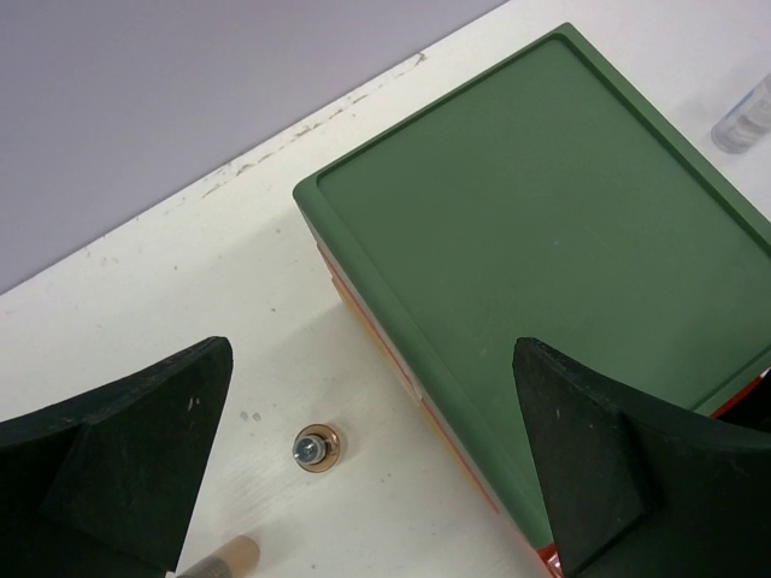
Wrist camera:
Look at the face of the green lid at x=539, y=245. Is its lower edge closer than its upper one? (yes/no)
yes
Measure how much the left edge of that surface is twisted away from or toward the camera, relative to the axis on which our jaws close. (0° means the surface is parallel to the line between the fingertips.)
0°
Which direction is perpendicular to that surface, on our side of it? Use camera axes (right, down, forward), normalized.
x=-0.02, y=-0.28, z=-0.96
